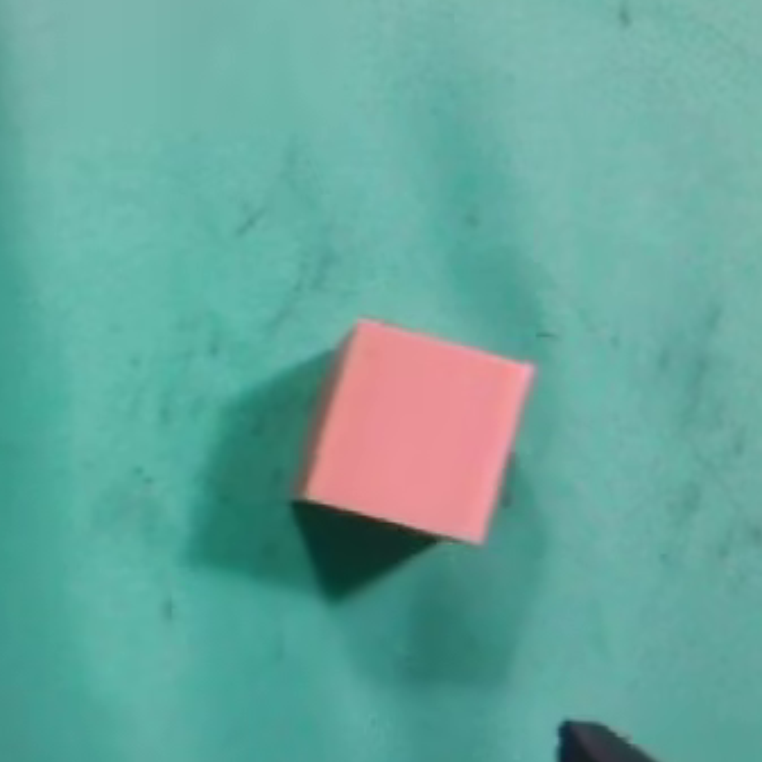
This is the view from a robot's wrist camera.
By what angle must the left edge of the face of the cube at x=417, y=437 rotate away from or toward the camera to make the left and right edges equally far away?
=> Turn it away from the camera by 11 degrees.
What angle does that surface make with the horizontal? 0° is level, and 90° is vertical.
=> 1 degree.
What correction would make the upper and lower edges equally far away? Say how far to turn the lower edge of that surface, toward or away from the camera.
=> Turn it away from the camera by 8 degrees.
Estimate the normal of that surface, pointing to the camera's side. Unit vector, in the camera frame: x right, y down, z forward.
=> (0.16, -0.18, -0.97)
